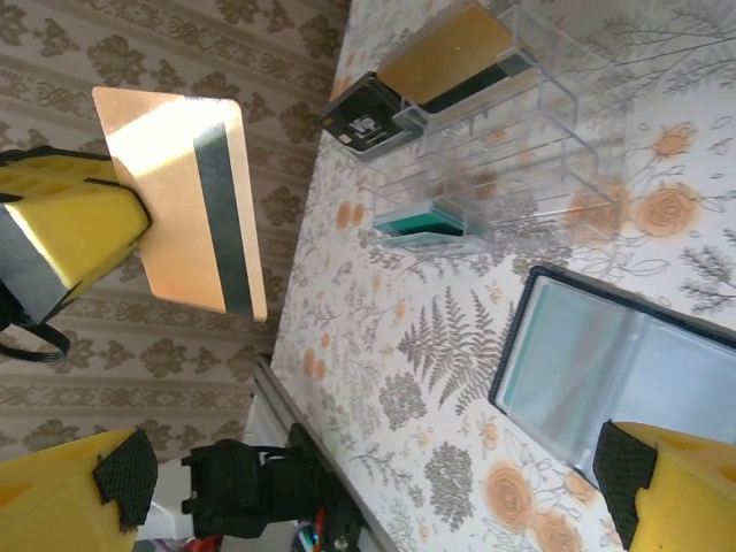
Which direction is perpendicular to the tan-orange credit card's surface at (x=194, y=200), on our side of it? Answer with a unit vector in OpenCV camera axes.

x=-0.30, y=0.53, z=-0.80

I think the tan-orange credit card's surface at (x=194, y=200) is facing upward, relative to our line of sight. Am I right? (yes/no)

no

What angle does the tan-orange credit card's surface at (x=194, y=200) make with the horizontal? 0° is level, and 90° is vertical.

55 deg

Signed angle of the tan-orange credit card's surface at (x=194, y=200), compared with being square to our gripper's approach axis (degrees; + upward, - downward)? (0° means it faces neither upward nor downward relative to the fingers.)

-8

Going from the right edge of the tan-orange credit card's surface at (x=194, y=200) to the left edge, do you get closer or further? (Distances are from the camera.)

further

